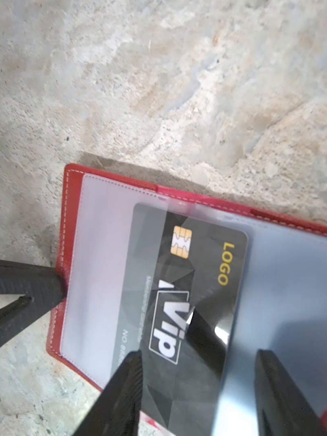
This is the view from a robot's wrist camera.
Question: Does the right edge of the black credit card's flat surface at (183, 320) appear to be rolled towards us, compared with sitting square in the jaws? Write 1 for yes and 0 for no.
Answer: 1

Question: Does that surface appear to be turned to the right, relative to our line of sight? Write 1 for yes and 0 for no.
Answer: 0

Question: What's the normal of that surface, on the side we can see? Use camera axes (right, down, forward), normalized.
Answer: [-0.55, 0.01, -0.83]

